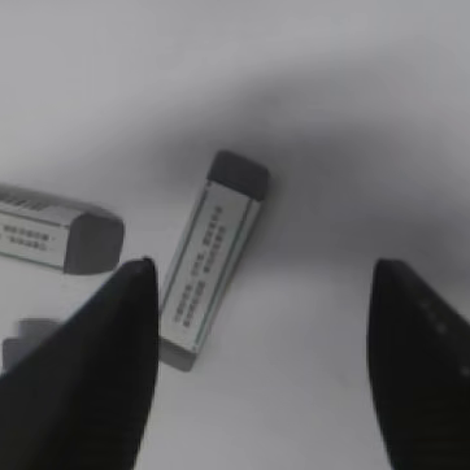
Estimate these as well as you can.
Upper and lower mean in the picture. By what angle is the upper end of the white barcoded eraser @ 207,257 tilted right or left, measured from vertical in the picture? Right by 20 degrees.
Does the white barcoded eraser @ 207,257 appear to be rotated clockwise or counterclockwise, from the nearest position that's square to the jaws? Clockwise.
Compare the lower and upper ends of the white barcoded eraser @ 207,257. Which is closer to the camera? Upper.
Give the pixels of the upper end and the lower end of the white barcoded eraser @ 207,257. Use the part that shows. 244,157 and 168,364
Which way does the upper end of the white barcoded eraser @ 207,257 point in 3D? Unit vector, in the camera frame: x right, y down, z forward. x=0.33, y=-0.89, z=-0.32
